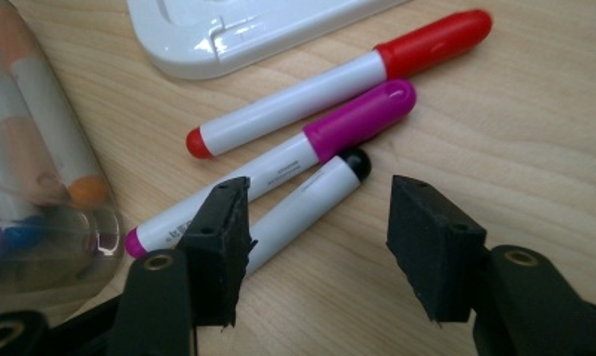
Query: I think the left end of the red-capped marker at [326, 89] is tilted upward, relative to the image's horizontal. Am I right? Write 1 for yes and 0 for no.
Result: 0
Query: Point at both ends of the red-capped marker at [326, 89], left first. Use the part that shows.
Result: [188, 149] and [491, 19]
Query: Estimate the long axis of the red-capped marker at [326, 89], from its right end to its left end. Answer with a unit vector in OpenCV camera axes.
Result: (-0.92, 0.37, 0.10)
